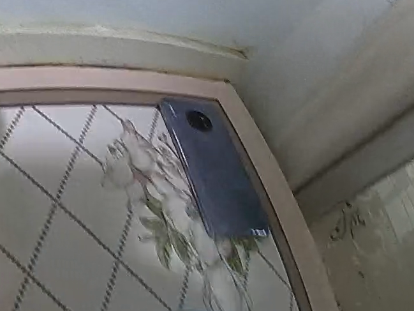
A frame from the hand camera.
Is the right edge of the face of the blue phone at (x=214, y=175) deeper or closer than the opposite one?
Deeper.
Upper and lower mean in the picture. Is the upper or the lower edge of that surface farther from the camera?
The upper edge.
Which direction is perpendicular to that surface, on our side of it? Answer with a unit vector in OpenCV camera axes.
(0.53, -0.56, -0.63)
